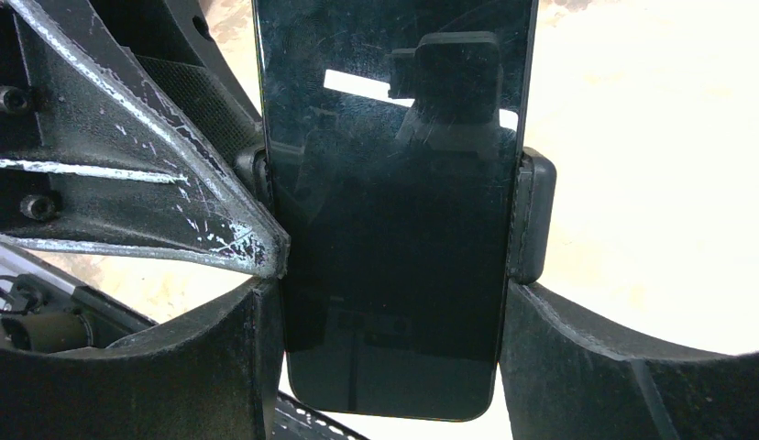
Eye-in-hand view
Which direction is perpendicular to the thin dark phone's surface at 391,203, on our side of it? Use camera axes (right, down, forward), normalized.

(-0.12, 0.25, -0.96)

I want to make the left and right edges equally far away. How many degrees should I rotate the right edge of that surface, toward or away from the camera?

Turn it 5° away from the camera.

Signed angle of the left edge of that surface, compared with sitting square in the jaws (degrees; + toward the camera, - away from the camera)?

-5

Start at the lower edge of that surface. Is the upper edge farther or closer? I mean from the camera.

Closer.

